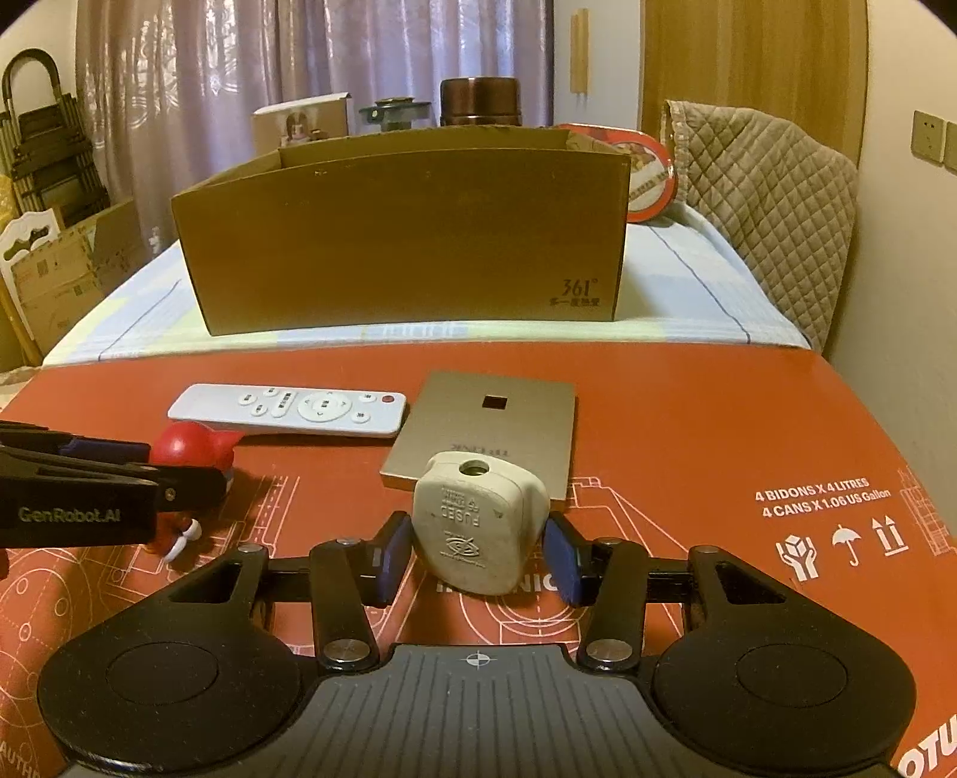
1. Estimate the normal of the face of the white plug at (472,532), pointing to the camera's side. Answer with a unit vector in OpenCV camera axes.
[-0.37, 0.27, -0.89]
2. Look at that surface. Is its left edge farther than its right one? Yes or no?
Yes.
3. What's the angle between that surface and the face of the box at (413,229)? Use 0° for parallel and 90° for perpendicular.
30°.
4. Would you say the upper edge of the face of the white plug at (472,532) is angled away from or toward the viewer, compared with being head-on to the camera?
Toward.
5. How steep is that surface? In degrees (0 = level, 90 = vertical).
71°.
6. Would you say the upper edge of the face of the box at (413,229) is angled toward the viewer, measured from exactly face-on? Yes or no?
Yes.
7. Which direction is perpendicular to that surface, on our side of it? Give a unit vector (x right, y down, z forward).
[-0.01, 0.63, -0.78]
